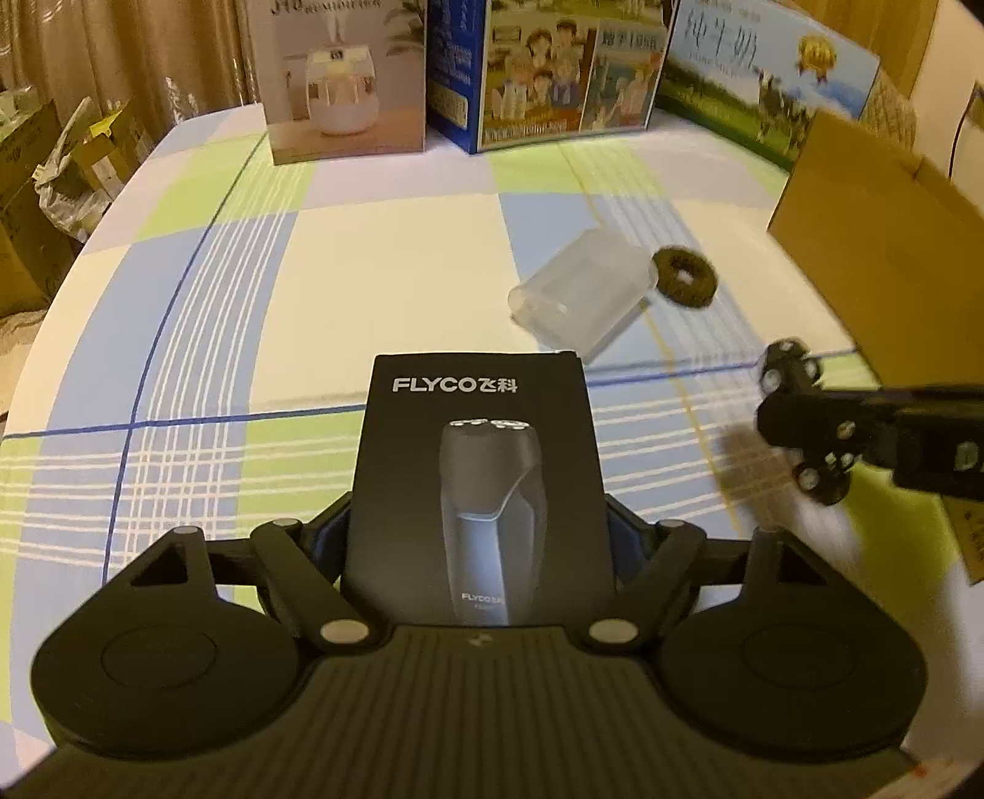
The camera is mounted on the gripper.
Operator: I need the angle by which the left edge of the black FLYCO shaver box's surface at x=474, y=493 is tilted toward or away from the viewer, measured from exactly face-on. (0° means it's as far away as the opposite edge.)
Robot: 0°
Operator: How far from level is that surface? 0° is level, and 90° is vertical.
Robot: 4°
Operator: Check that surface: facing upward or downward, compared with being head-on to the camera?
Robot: up
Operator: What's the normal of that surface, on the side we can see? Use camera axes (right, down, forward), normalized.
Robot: (0.03, -0.59, -0.81)
